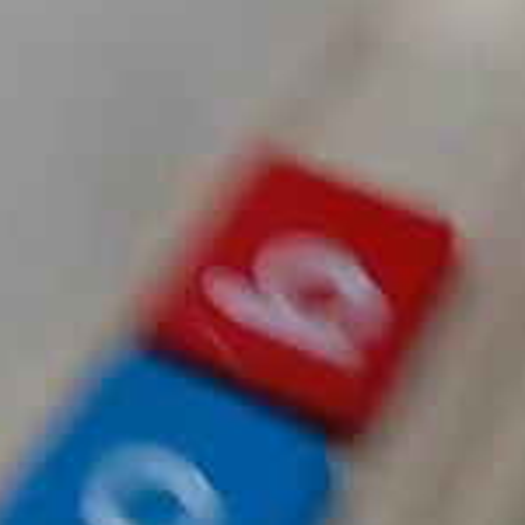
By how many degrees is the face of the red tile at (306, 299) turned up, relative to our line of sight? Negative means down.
35
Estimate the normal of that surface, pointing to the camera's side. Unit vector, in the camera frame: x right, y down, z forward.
[-0.08, -0.59, -0.80]
